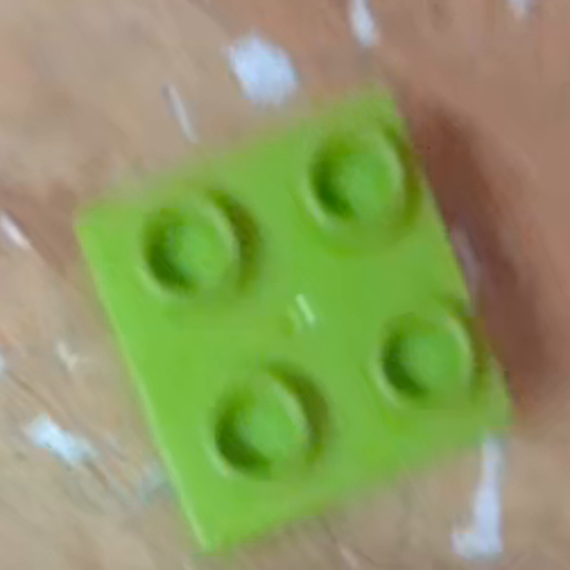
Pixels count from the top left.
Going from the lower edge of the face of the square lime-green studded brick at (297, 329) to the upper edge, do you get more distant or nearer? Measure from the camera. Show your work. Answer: Normal (right, down, forward): [0.14, -0.26, -0.96]
Result: More distant.
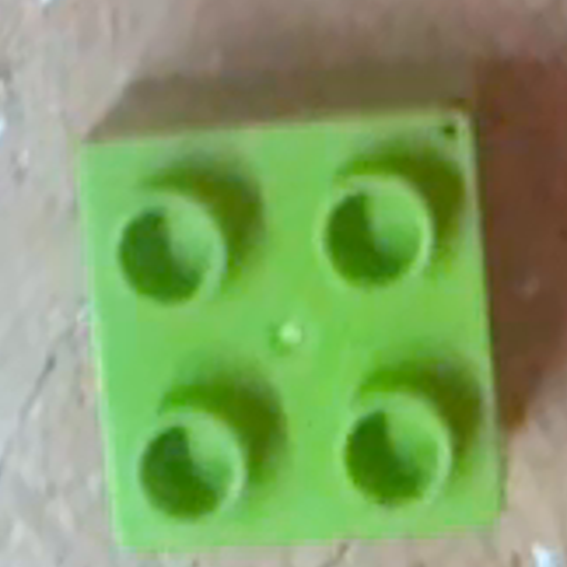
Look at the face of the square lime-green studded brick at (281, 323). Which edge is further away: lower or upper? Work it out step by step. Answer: Normal (right, down, forward): [-0.16, 0.22, -0.96]
Result: Lower.
